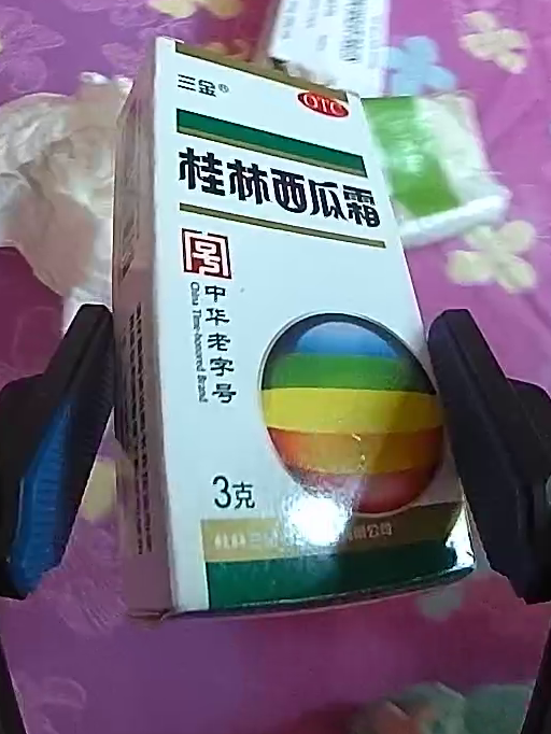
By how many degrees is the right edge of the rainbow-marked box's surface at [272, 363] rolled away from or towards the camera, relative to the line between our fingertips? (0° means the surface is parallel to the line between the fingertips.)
24° away from the camera.
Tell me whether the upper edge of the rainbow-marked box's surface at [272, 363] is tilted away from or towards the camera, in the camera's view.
Away from the camera.
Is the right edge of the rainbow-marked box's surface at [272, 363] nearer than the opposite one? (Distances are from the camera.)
Nope.
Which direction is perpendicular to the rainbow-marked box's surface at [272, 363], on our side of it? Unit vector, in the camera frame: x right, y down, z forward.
(0.42, -0.32, -0.85)
